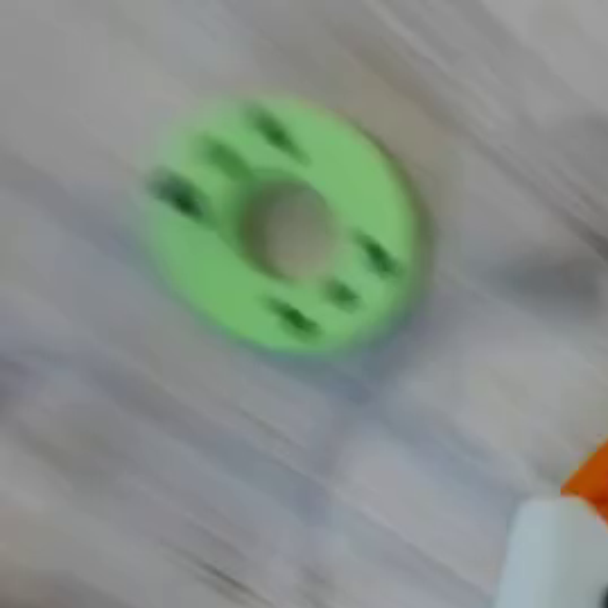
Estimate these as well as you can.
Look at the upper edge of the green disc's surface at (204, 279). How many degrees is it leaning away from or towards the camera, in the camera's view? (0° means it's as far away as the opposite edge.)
5° towards

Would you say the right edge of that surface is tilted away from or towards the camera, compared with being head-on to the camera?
towards

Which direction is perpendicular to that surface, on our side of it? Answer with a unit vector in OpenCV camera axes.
(-0.25, 0.10, -0.96)

